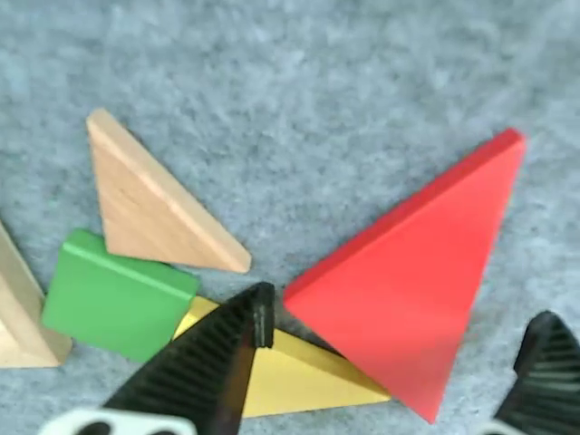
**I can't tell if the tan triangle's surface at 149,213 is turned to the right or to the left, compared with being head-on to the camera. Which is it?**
Left

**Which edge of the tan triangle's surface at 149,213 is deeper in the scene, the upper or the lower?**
Lower

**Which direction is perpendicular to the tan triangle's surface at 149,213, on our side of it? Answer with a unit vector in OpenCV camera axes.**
(-0.09, 0.53, -0.84)

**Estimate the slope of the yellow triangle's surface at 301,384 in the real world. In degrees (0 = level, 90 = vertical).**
2 deg

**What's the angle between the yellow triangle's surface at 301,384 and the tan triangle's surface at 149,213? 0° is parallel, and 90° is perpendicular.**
3 deg

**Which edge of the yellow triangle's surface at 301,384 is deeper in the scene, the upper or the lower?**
Lower

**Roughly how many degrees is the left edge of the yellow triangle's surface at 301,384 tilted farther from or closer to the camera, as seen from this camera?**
7 deg farther

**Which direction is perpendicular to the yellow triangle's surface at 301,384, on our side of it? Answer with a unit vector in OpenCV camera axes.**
(-0.09, 0.57, -0.82)

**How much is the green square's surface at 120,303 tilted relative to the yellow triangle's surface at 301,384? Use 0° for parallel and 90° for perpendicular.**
2 deg

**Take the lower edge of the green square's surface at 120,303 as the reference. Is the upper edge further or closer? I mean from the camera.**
Closer

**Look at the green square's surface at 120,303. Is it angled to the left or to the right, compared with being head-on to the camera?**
Left

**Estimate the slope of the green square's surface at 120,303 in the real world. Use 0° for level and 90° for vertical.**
2 deg

